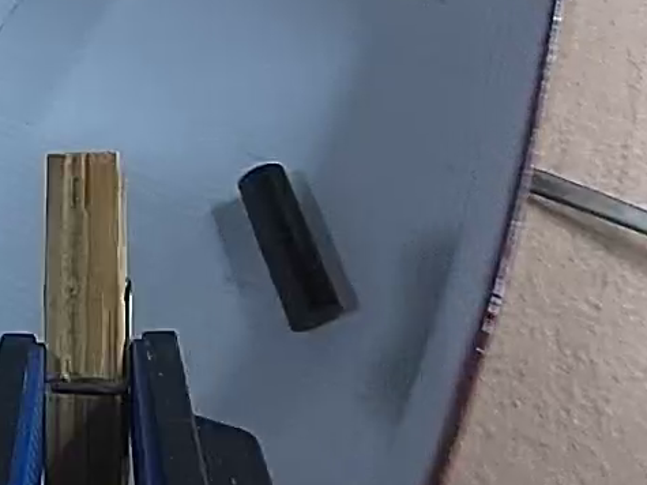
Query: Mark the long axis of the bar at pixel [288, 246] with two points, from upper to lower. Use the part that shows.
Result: [256, 166] and [320, 325]
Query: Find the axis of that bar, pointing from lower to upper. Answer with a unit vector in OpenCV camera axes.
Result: [-0.37, -0.86, 0.34]
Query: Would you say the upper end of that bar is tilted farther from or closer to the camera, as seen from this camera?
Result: Farther.
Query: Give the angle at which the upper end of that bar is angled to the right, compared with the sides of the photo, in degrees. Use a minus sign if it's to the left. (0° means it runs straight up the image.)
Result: -22
